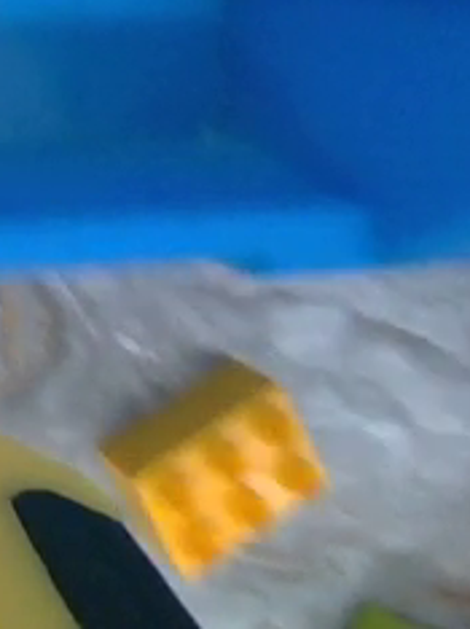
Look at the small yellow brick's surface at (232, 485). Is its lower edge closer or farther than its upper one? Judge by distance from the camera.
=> farther
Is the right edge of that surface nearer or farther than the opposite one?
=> farther
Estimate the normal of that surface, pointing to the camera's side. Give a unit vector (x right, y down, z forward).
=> x=0.55, y=0.29, z=-0.78
